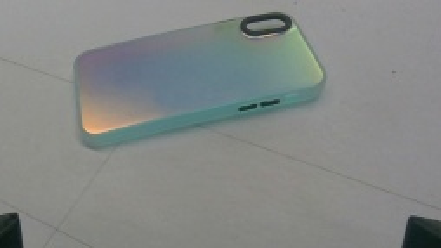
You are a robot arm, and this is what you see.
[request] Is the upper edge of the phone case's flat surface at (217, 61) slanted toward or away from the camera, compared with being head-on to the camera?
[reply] away
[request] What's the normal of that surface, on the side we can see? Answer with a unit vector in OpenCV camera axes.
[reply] [-0.04, -0.65, -0.76]
